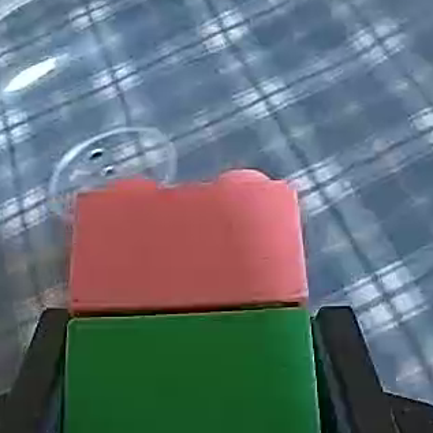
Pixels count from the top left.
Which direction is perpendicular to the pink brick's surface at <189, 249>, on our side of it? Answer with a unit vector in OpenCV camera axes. x=-0.07, y=-0.45, z=-0.89
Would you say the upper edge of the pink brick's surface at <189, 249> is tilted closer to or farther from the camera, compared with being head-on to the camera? Farther.
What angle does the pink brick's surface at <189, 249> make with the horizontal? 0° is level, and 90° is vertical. 18 degrees.
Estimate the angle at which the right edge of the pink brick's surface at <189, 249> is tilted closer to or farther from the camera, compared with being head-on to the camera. Closer by 6 degrees.
